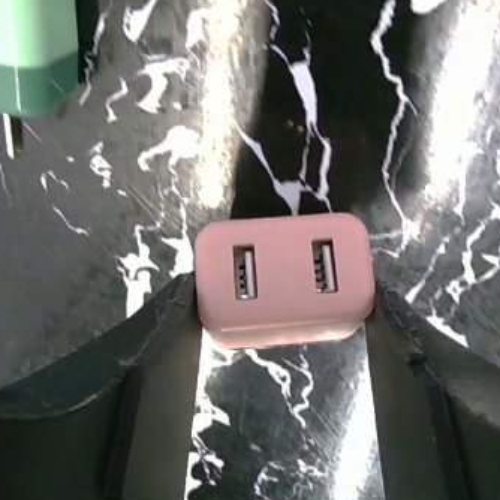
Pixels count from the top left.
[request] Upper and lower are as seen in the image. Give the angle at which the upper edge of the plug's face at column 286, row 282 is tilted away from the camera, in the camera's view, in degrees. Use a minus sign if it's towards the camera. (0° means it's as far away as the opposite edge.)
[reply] 8
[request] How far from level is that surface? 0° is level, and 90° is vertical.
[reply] 44°
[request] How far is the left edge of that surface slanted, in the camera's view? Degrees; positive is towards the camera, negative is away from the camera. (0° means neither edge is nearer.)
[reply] -1
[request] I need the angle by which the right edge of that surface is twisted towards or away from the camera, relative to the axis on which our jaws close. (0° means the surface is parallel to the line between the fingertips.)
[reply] 0°
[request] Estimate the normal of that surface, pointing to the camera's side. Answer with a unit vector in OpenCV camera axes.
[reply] [-0.07, -0.19, -0.98]
